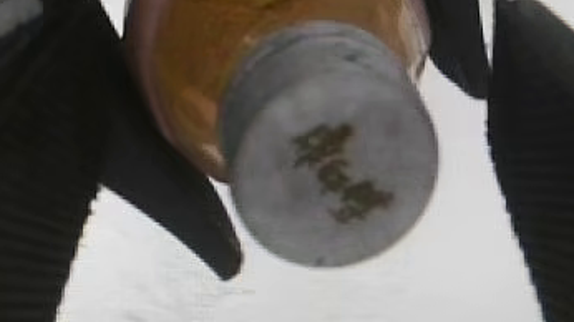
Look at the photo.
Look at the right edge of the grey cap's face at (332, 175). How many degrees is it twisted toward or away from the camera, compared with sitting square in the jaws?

7° away.

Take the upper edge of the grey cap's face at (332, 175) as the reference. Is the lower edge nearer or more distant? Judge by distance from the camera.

More distant.

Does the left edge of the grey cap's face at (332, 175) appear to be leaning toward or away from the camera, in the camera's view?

Toward.

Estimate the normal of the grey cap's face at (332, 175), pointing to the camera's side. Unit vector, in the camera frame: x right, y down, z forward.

x=0.13, y=0.41, z=-0.91

